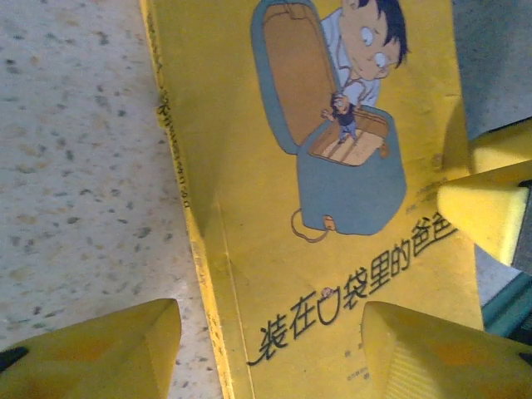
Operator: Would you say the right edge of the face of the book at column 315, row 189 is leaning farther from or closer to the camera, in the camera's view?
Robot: farther
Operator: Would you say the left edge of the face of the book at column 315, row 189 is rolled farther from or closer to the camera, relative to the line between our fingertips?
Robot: closer
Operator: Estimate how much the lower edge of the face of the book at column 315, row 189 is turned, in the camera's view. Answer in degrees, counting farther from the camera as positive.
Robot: 4
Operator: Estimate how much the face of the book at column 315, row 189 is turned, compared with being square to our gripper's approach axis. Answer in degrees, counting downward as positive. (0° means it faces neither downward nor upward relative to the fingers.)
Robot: -22
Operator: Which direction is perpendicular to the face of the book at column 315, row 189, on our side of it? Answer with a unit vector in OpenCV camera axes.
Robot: x=0.49, y=0.08, z=-0.87
